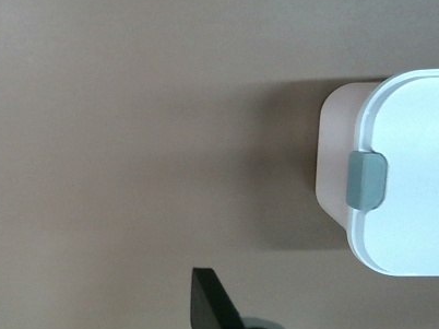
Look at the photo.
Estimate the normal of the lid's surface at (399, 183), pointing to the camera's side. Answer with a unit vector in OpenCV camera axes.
x=0.31, y=0.26, z=-0.92
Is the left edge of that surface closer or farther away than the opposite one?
closer
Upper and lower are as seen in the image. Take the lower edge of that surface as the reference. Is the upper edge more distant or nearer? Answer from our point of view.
nearer
